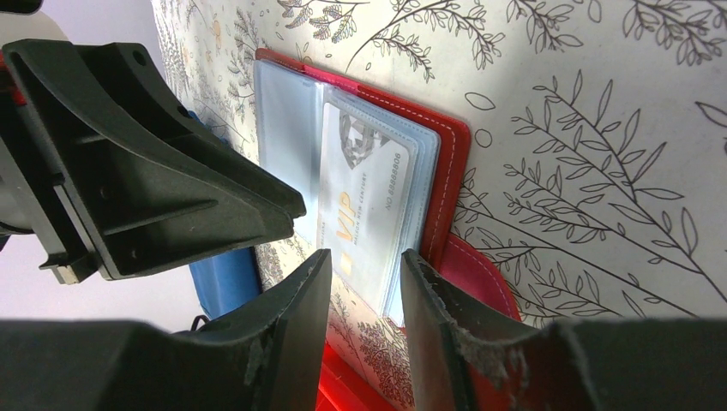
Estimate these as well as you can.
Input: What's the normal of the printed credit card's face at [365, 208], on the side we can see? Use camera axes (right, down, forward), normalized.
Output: x=-0.79, y=0.27, z=-0.56
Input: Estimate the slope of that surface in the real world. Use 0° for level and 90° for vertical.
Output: 1 degree
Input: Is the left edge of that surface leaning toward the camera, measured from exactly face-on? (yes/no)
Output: no
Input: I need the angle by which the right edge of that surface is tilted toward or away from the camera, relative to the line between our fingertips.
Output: 51 degrees toward
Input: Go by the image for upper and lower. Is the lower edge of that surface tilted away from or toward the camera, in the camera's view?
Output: away
